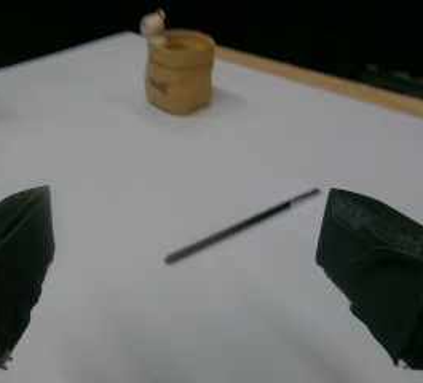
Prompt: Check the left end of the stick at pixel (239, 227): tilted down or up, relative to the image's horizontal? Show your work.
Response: Ends: left (165, 262); right (319, 189)
Result: down

